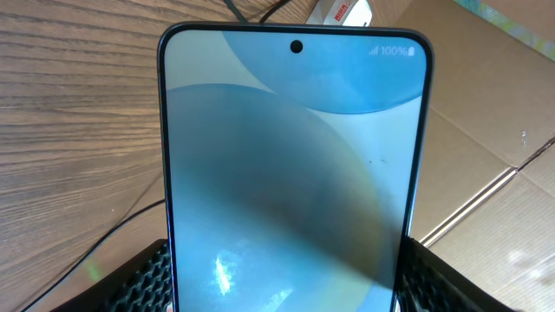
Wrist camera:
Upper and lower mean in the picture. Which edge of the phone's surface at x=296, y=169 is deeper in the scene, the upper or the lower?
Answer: lower
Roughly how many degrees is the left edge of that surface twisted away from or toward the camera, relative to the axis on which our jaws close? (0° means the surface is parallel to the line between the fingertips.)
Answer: 1 degree away
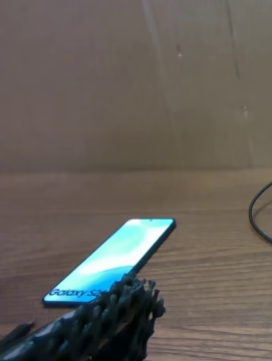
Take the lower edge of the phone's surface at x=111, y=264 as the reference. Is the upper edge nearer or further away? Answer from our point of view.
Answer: further away
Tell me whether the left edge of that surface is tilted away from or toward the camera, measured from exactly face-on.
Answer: away
